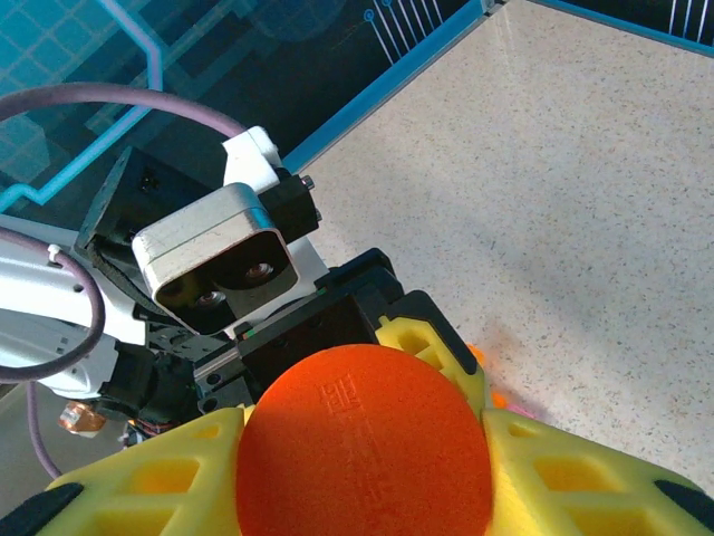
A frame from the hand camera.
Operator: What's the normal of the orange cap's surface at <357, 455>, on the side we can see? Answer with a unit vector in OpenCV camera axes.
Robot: x=-0.05, y=-0.51, z=-0.86
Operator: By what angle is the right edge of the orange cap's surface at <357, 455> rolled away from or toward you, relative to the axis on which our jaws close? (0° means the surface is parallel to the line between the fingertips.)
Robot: Toward me by 2 degrees.
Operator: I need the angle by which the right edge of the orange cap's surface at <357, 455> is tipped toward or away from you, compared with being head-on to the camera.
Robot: Toward me by 3 degrees.
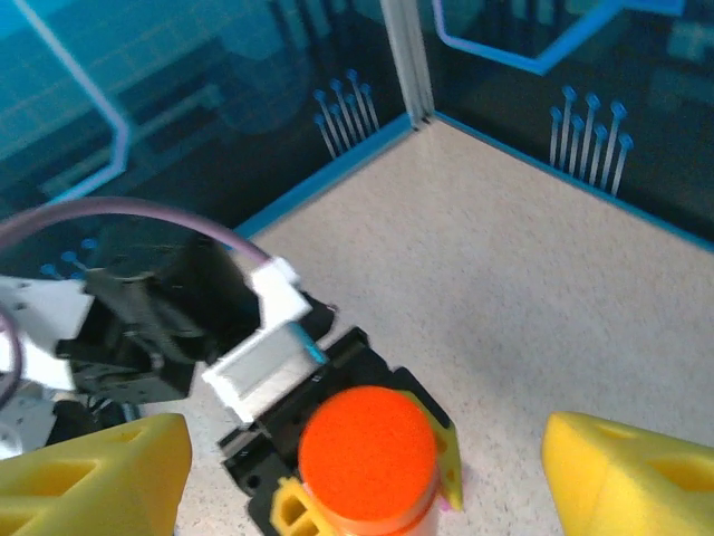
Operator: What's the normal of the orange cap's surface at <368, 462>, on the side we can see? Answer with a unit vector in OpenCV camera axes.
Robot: x=-0.09, y=-0.65, z=-0.76
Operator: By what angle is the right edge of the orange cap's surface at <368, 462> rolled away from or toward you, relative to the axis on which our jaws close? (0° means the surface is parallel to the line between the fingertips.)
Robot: Toward me by 4 degrees.
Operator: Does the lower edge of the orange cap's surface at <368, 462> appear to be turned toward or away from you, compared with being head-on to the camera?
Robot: Toward me.
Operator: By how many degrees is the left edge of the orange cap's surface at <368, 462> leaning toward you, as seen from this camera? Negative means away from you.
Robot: -4
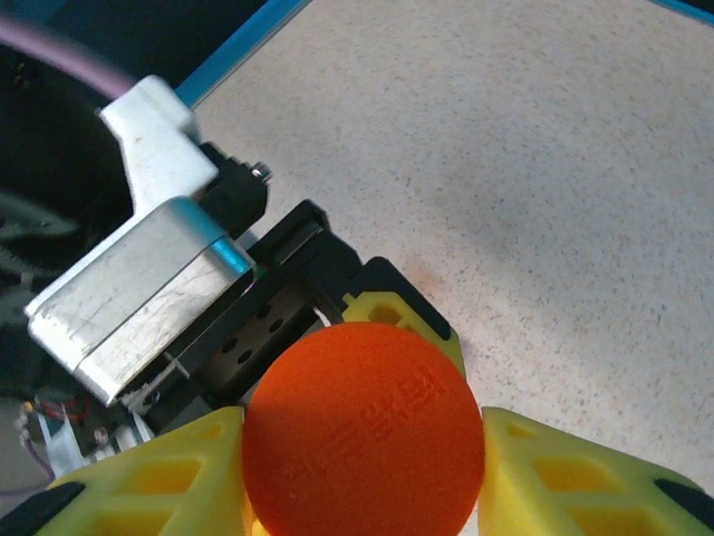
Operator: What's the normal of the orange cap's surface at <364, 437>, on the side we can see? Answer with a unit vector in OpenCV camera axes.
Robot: x=-0.01, y=-0.33, z=-0.94
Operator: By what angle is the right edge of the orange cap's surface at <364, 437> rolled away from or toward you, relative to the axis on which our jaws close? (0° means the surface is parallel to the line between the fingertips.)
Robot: 0 degrees.
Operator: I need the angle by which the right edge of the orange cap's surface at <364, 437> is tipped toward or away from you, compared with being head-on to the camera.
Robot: 0 degrees.
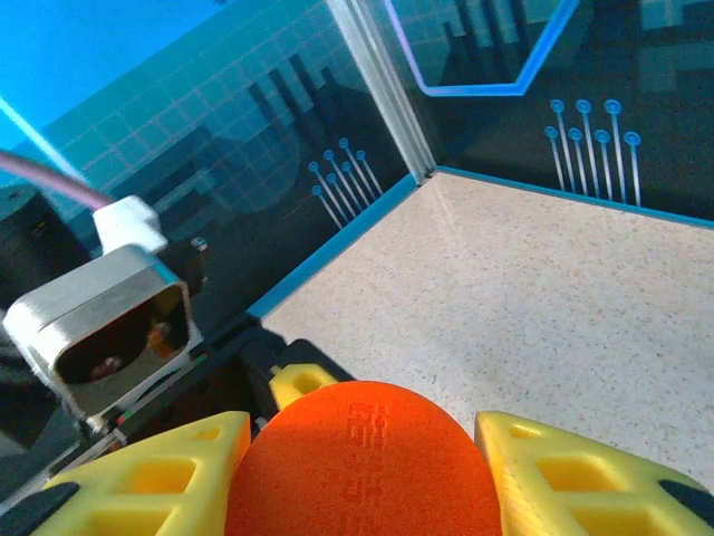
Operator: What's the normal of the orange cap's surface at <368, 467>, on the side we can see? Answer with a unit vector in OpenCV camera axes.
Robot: x=0.02, y=-0.70, z=-0.71
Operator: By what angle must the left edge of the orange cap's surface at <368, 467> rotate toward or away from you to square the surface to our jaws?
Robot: Turn it away from me by 2 degrees.
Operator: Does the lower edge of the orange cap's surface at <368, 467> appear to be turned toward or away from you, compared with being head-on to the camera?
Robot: Toward me.
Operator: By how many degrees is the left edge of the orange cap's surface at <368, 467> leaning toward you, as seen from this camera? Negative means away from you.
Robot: 2
